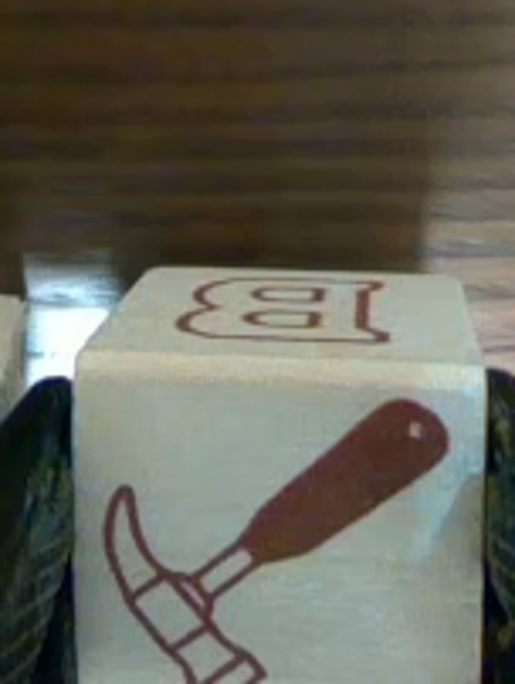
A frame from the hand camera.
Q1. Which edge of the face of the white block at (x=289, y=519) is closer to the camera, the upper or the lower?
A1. the upper edge

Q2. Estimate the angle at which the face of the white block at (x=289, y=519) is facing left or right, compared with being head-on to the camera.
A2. 0 deg

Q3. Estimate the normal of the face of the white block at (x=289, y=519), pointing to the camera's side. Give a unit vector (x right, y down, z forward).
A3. (-0.02, 0.30, -0.95)

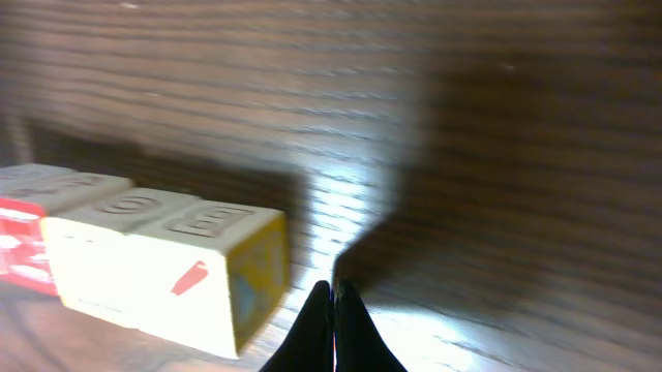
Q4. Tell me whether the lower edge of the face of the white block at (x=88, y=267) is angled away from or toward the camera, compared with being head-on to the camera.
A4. away from the camera

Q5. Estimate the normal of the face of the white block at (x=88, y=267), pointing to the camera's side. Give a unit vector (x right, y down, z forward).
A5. (-0.33, 0.25, -0.91)

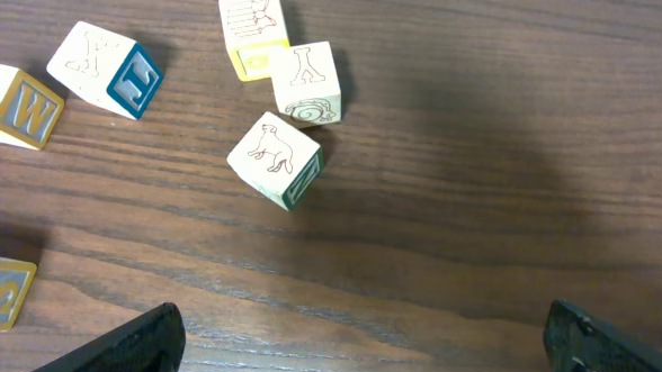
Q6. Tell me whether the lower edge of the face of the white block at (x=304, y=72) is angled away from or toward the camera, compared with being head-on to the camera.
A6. toward the camera

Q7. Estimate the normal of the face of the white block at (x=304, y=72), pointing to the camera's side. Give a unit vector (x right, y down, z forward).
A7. (-0.06, -0.33, -0.94)

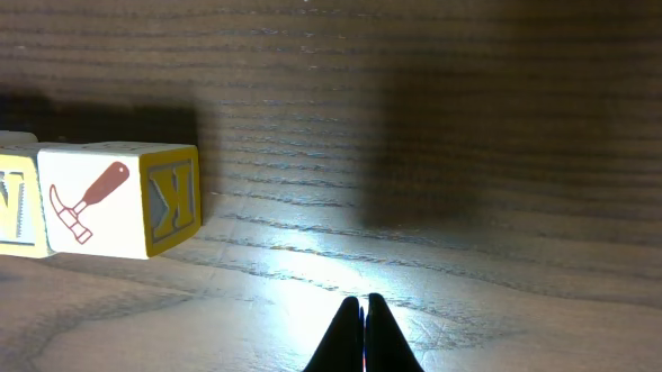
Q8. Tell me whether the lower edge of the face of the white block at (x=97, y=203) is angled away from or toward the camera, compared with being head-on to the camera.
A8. away from the camera

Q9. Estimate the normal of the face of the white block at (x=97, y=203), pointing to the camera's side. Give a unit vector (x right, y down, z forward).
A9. (-0.14, 0.16, -0.98)

